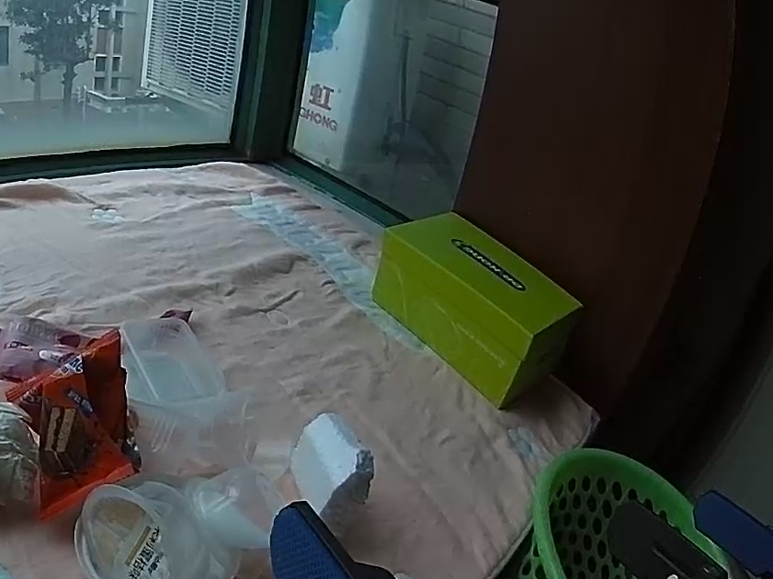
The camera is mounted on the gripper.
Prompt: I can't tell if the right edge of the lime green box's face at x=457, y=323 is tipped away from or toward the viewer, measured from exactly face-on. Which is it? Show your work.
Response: Normal (right, down, forward): (-0.66, 0.20, -0.72)
Result: toward

